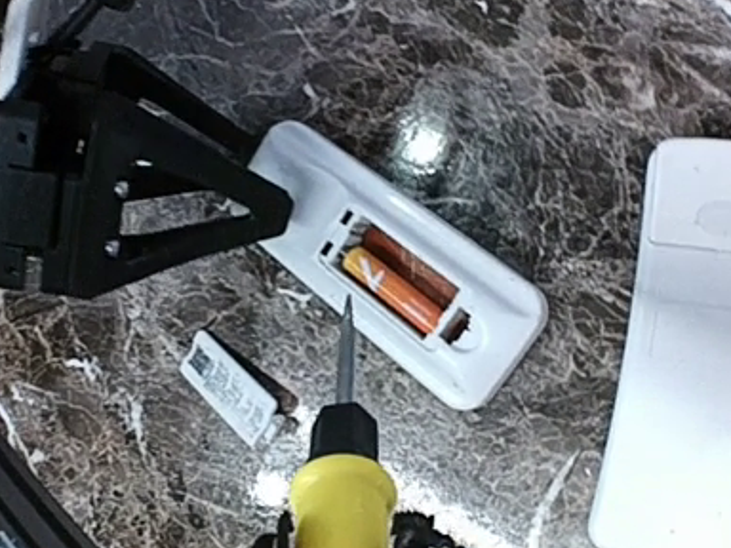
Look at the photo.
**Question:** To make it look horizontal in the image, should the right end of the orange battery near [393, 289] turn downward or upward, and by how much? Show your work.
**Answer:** Ends: right [438, 326]; left [347, 252]
Result: Turn it 39° up

